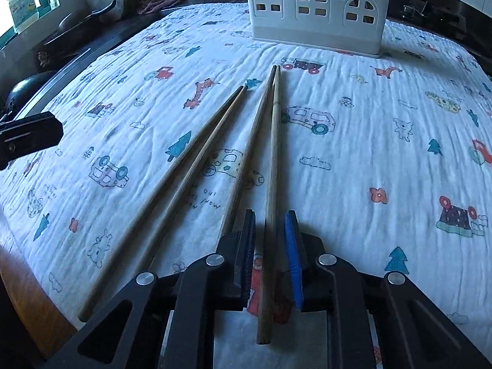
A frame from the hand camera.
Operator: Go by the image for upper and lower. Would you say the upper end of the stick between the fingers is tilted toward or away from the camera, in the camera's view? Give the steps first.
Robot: Ends: upper 277,70; lower 264,344
Axis, lower to upper (right, down, forward): x=0.11, y=-0.85, z=0.52
Result: away from the camera
